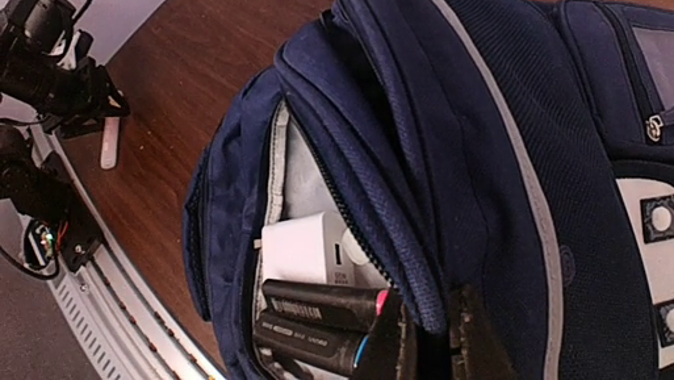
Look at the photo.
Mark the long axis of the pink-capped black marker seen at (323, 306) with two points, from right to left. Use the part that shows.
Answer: (385, 315) and (261, 293)
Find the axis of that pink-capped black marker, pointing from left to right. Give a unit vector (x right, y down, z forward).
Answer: [0.81, -0.01, -0.59]
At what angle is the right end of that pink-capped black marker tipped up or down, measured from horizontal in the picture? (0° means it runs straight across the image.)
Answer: down by 10 degrees
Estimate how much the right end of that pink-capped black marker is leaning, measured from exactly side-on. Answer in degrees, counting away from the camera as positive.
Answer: -38
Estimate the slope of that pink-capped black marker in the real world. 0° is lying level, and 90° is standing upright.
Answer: 15 degrees
